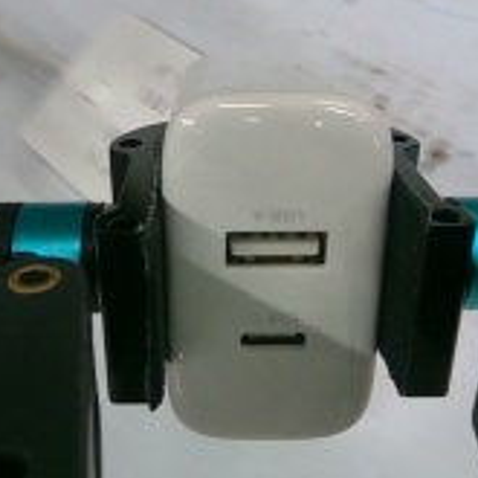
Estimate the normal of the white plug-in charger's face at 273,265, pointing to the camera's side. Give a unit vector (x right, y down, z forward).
x=0.05, y=0.34, z=-0.94
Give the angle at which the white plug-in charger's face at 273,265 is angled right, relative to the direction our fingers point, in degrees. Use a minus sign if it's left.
-1
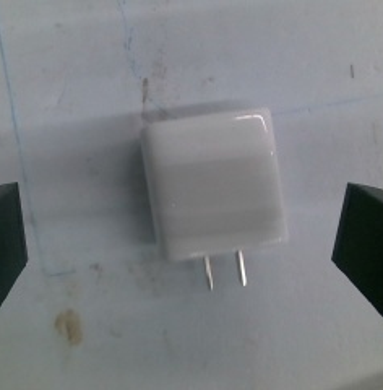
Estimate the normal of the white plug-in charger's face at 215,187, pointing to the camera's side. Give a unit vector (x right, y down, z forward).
x=0.16, y=0.05, z=-0.98
